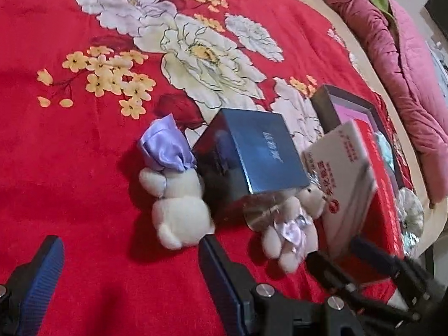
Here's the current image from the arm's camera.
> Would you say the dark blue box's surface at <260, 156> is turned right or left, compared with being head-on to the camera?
right
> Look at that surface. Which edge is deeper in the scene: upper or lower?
the upper edge
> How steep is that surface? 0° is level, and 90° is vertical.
4°
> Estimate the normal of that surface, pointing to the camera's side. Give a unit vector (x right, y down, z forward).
(0.48, -0.42, -0.77)
